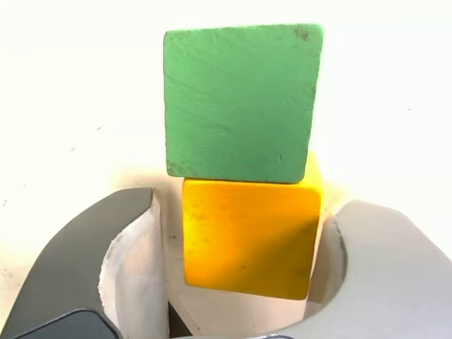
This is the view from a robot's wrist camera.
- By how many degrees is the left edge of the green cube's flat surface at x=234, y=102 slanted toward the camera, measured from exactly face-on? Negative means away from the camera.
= -6
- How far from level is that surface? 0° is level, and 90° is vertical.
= 3 deg.
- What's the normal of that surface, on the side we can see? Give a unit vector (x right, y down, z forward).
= x=-0.12, y=0.26, z=-0.96
